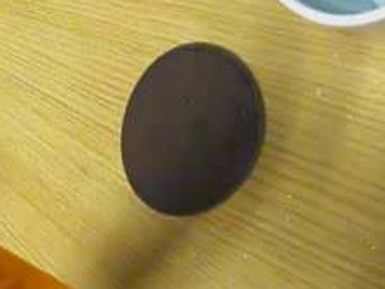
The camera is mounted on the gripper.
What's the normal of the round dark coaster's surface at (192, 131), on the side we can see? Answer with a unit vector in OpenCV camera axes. [-0.59, -0.01, -0.81]
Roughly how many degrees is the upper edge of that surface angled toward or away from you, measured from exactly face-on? Away from me by 2 degrees
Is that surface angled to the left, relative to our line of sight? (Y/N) Y
